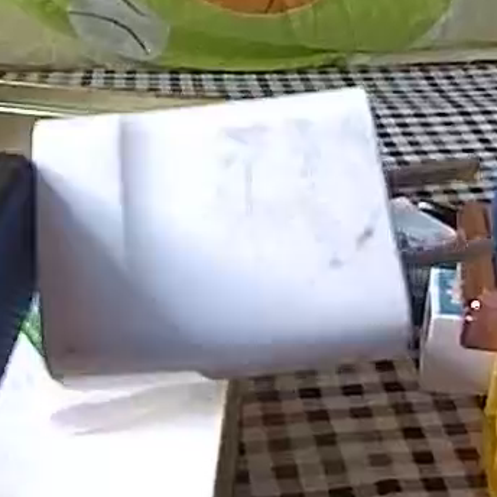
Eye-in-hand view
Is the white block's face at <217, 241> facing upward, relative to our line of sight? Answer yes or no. yes
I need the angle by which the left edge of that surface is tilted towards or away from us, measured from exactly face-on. 3° away
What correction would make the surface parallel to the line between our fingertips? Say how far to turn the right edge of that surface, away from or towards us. turn it 1° away from us
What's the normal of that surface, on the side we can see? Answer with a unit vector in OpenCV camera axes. (-0.02, -0.20, -0.98)
